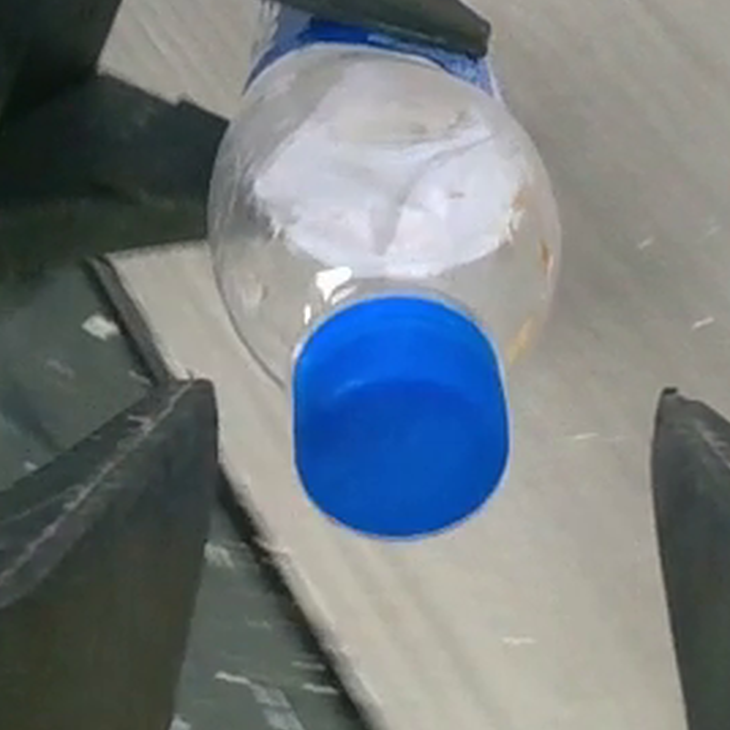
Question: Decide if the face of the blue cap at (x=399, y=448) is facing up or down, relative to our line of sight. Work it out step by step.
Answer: Normal (right, down, forward): x=-0.07, y=0.42, z=-0.90
Result: Down

